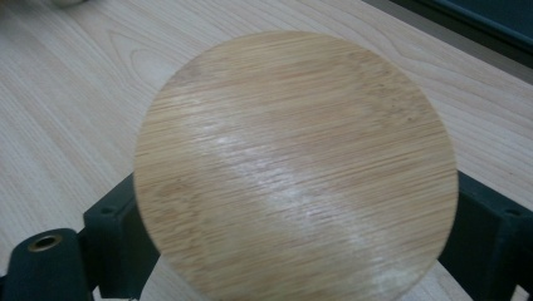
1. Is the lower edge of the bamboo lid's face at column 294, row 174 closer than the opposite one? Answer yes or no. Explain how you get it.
Normal (right, down, forward): (0.00, -0.43, -0.90)
Result: yes
